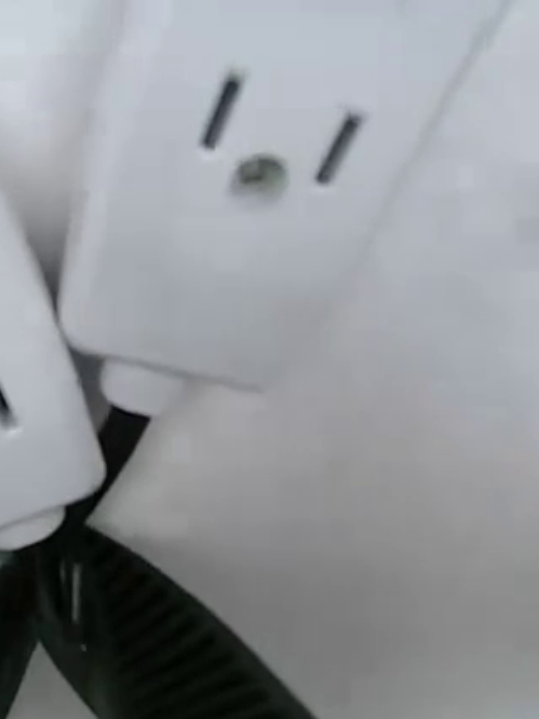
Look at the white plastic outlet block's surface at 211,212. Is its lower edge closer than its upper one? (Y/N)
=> N
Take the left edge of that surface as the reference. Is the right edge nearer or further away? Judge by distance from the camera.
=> further away
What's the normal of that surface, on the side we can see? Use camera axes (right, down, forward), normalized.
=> [0.19, 0.53, -0.83]
